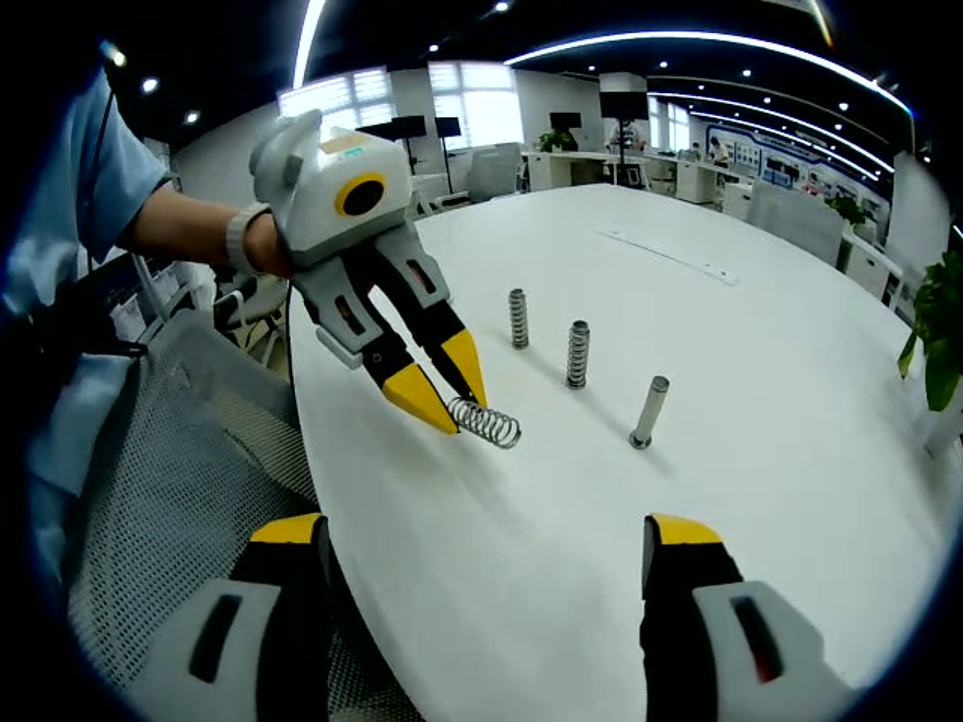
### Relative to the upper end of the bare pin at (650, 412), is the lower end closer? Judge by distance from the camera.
No.

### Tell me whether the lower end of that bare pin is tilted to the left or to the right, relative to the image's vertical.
Left.

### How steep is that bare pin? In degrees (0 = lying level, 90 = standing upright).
90 degrees.

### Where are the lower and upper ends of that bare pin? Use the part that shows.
(636, 448) and (663, 376)

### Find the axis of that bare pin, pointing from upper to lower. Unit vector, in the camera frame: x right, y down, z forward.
x=0.13, y=0.76, z=0.63

